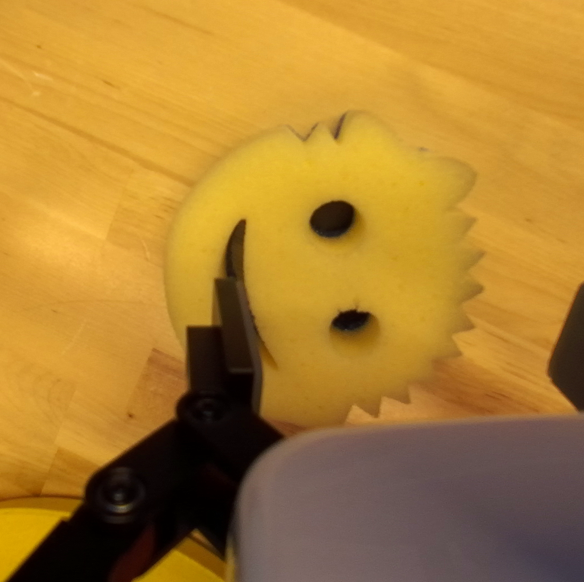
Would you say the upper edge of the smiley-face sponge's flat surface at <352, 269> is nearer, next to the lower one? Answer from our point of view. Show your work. Normal (right, down, forward): [0.02, 0.30, -0.95]
Result: Yes.
